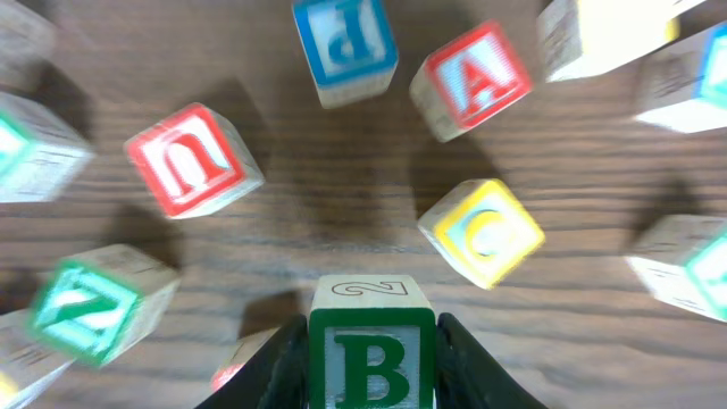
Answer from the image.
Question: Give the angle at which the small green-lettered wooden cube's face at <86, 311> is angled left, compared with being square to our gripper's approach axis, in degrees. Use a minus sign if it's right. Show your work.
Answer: Normal (right, down, forward): (0.06, 0.03, -1.00)
Fingers: (0.01, -0.44, 0.90)
Result: -4

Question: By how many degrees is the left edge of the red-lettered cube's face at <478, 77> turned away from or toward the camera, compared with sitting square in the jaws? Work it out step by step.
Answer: Normal (right, down, forward): (0.05, 0.03, -1.00)
Line between the fingertips: (1.00, 0.01, -0.01)
Result: toward by 3°

